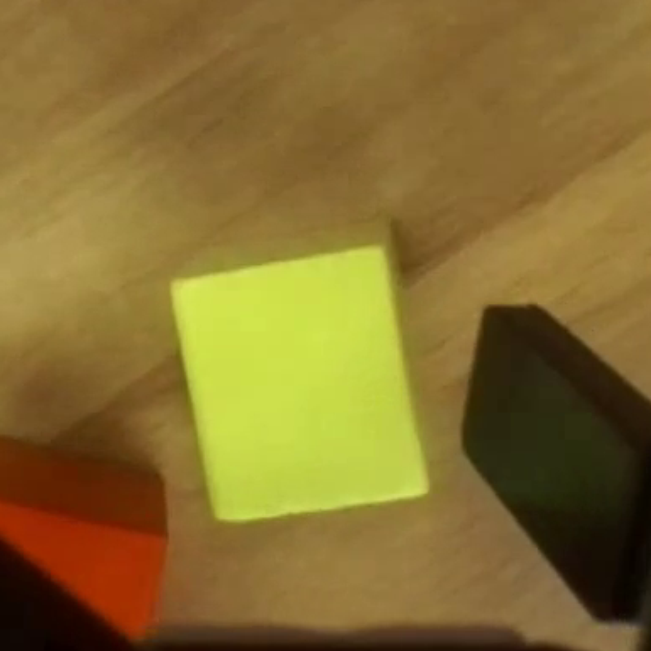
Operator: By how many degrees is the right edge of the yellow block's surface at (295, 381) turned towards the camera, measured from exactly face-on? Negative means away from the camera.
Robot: -6
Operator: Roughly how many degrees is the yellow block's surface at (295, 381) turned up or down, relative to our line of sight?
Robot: Down by 11 deg
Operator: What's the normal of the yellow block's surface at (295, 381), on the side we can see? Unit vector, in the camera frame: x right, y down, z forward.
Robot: x=0.12, y=0.15, z=-0.98
